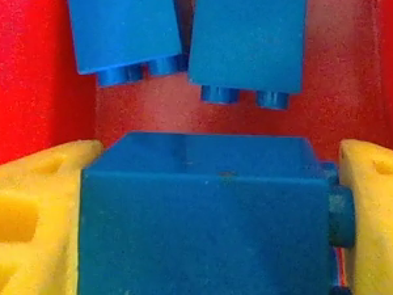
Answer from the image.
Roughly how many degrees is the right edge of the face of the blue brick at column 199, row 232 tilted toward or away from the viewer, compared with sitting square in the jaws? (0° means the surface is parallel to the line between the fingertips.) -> 1 degree toward
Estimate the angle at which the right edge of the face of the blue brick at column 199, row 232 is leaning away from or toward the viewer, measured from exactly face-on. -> 3 degrees toward
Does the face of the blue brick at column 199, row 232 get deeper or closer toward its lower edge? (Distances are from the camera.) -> deeper
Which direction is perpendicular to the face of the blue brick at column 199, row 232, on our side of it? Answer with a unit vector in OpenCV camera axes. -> (-0.06, 0.20, -0.98)
